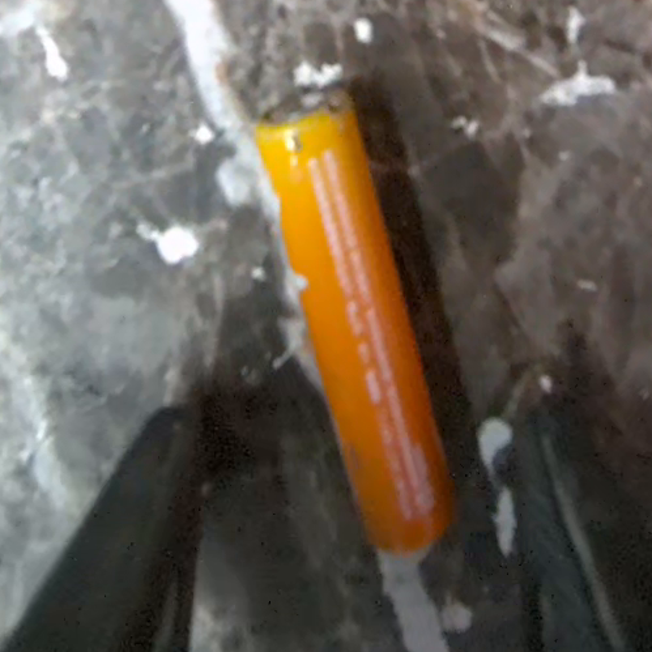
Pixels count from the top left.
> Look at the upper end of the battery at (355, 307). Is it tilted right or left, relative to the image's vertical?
Left.
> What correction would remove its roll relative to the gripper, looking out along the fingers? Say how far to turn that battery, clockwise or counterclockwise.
Turn it 15 degrees clockwise.
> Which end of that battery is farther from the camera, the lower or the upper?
Lower.
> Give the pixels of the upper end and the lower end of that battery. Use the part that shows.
(303, 97) and (416, 553)
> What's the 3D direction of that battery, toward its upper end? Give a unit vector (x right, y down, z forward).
[-0.25, -0.85, -0.47]
